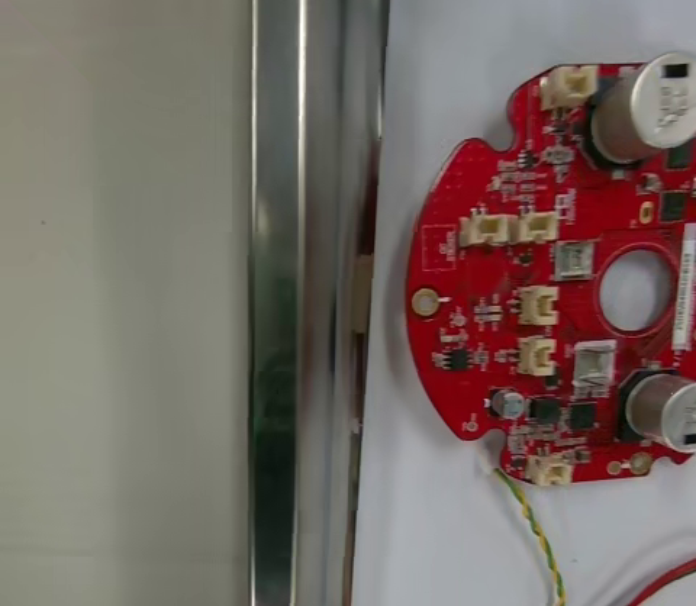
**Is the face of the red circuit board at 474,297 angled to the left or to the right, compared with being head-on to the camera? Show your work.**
Normal (right, down, forward): [0.10, 0.02, -0.99]
Result: to the right

